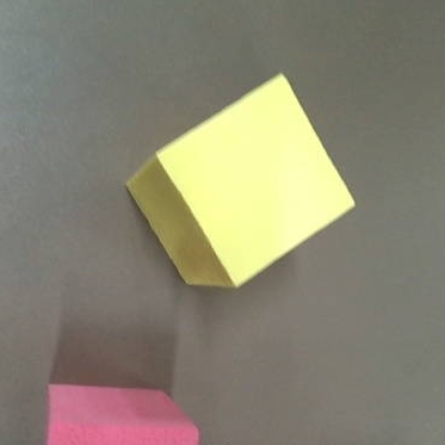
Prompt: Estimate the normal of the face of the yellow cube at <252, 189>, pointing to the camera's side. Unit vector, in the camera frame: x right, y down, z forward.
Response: [0.37, -0.09, -0.92]

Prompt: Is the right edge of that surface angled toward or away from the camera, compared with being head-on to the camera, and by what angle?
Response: away by 25°

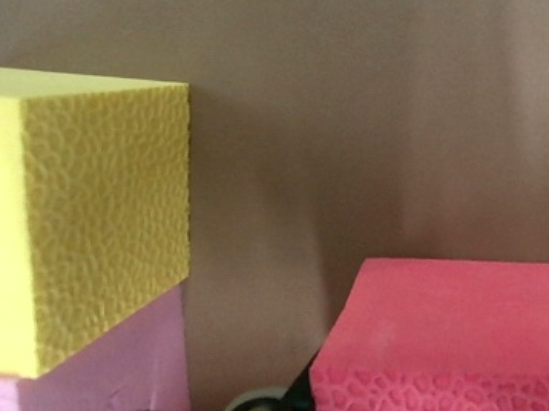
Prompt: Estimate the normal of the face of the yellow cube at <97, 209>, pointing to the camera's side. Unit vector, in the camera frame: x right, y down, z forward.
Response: [0.92, 0.10, -0.37]

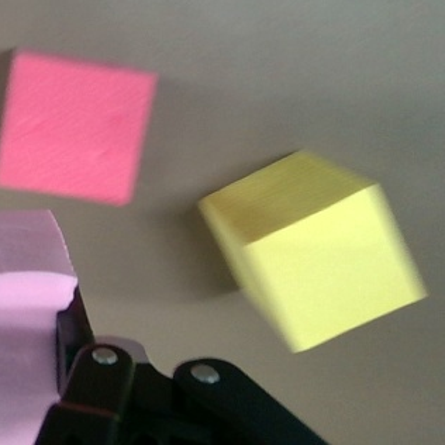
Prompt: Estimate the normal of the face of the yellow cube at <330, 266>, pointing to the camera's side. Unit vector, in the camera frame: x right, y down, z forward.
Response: [0.35, 0.35, -0.87]

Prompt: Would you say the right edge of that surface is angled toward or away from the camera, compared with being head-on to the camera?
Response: away

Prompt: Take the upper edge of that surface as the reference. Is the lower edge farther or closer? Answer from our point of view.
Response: farther

